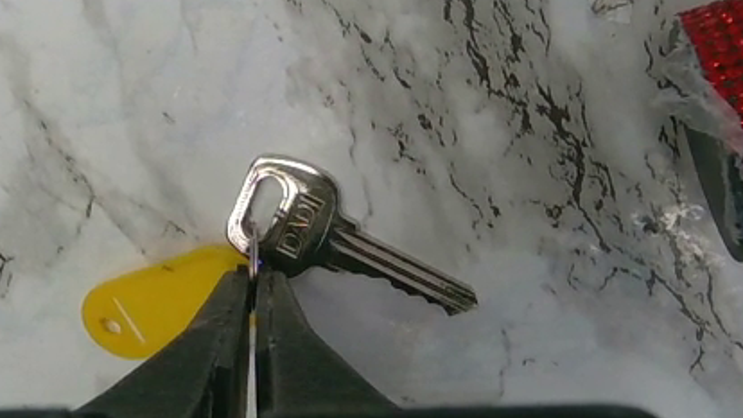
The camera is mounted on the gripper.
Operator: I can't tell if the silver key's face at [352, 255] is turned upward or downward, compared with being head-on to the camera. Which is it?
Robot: Downward
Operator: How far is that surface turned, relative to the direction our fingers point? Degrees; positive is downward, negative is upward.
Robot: -32
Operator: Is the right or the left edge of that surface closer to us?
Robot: The right edge
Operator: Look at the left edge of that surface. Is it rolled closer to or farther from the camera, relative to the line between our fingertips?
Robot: Farther from the camera
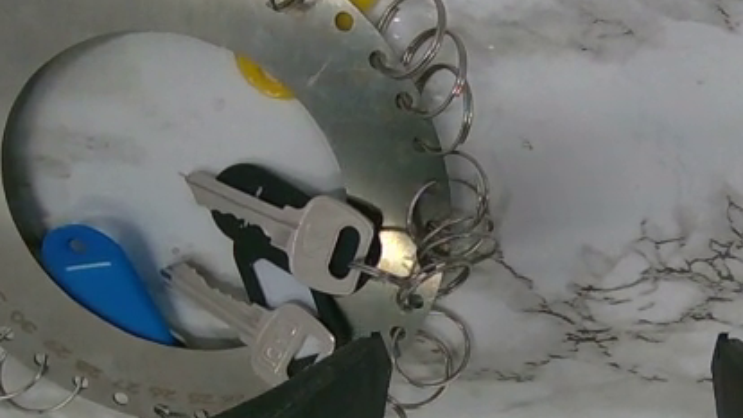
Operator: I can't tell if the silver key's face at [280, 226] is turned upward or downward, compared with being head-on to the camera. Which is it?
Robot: Downward
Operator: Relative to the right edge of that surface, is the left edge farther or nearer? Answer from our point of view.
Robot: Farther
